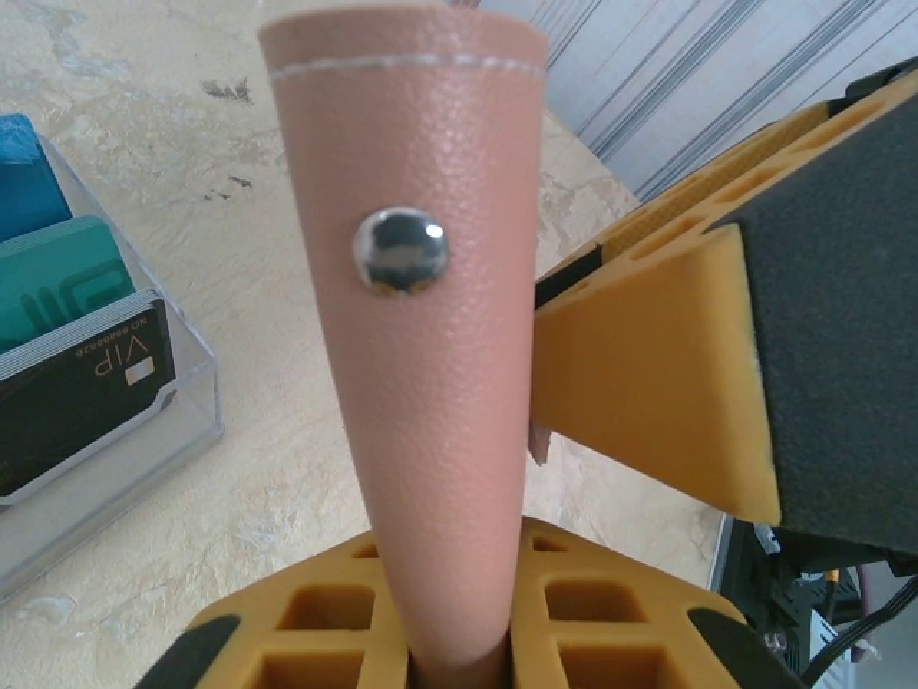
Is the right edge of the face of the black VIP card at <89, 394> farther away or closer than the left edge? Farther away
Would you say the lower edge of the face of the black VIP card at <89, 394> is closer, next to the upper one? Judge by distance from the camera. No
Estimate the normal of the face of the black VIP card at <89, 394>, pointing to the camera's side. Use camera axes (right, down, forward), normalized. (0.84, 0.49, -0.25)
